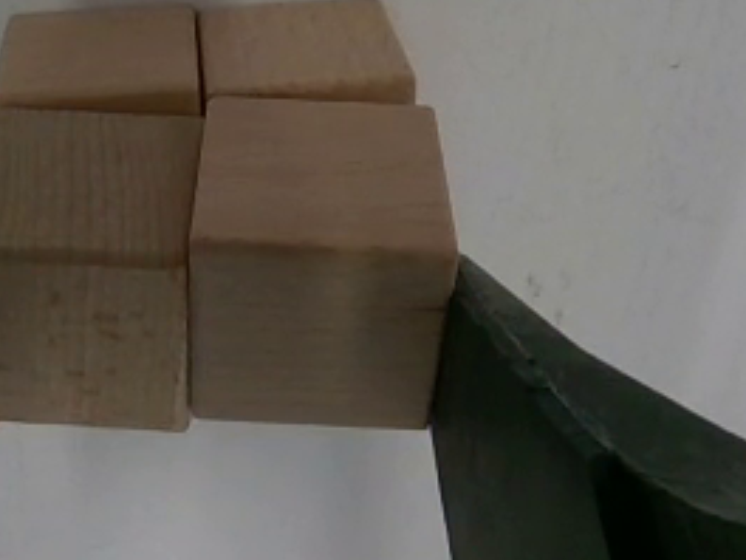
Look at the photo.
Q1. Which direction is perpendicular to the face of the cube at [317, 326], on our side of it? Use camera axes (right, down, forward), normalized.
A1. [0.11, 0.64, -0.76]

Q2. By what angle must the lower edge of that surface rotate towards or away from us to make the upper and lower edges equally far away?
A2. Turn it 42° towards us

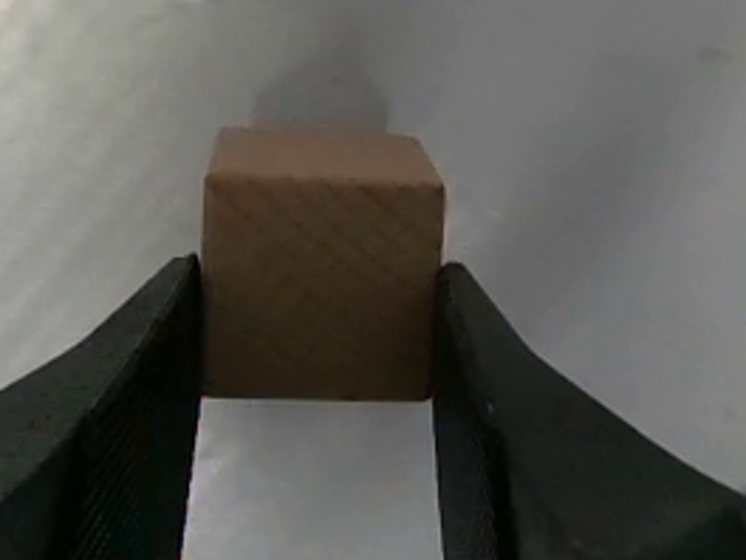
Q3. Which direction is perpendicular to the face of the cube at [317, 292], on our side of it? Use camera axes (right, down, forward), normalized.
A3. [0.12, 0.20, -0.97]

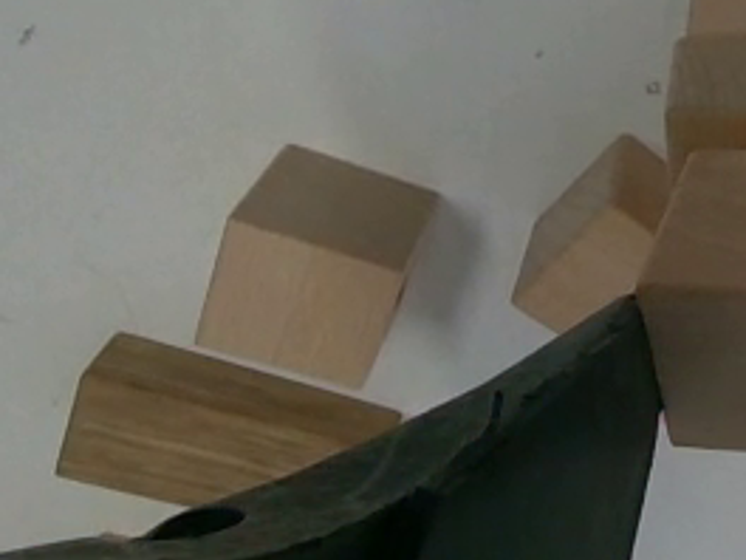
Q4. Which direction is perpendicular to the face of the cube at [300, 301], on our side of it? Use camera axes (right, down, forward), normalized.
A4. [-0.24, 0.54, -0.81]

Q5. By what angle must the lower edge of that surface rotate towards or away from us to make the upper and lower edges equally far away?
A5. Turn it 35° towards us

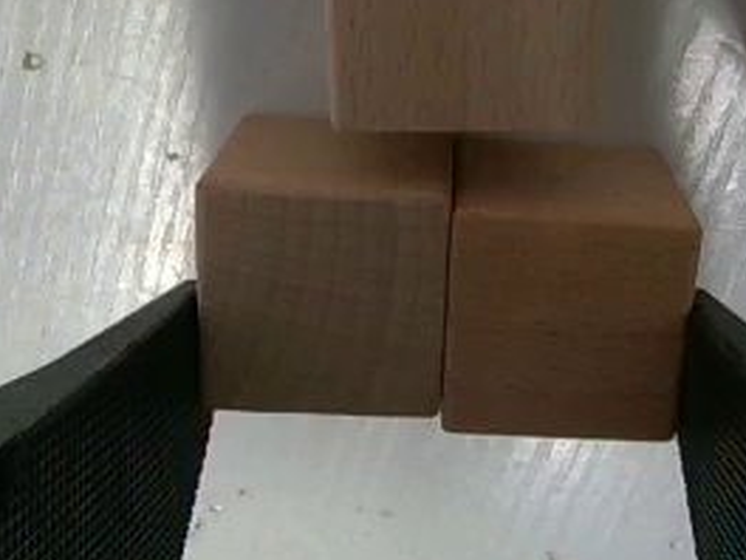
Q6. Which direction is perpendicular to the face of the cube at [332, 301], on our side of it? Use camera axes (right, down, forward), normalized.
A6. [-0.11, 0.42, -0.90]

